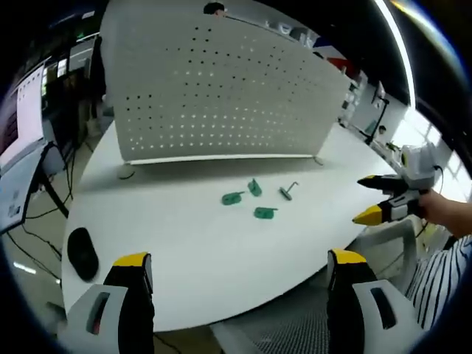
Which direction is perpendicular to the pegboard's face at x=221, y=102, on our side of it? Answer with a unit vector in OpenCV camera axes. [0.35, 0.67, -0.66]
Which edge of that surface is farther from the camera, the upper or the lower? lower
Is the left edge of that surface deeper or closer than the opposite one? closer
